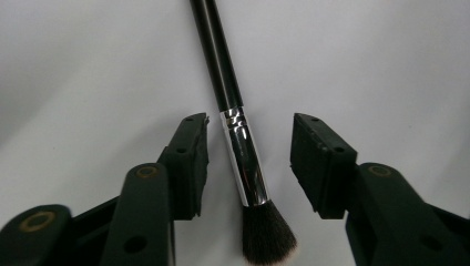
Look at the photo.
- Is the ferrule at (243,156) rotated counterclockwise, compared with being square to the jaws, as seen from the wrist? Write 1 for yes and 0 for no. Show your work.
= Ends: upper (230,108); lower (256,205)
Axis, lower to upper (right, down, forward): [-0.26, -0.97, 0.01]
Fingers: [0.00, -0.30, 0.95]
Result: 1
